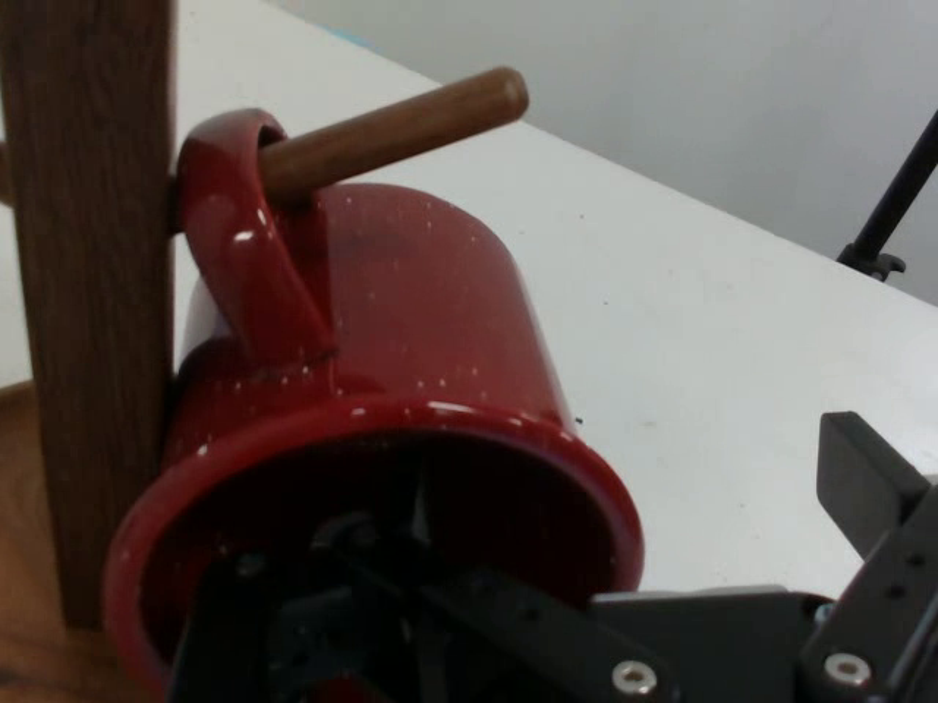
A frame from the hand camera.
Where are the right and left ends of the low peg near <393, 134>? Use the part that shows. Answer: <525, 84> and <261, 183>
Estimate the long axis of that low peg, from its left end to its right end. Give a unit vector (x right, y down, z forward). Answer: (0.94, -0.31, -0.15)
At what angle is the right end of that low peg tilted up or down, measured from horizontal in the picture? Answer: Up by 20°.
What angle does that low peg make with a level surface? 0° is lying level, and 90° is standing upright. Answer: 35°.
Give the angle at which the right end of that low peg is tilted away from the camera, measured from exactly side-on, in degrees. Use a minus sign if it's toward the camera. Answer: -9
